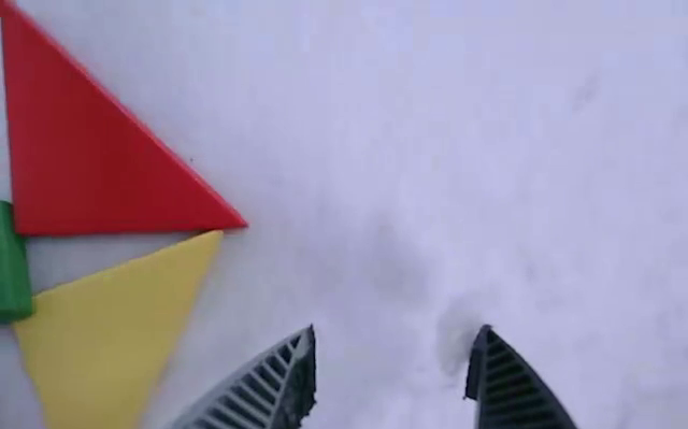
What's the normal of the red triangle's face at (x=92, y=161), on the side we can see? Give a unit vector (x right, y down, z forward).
x=-0.06, y=-0.01, z=-1.00
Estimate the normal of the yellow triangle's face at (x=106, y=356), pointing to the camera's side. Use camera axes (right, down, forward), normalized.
x=-0.05, y=-0.05, z=-1.00
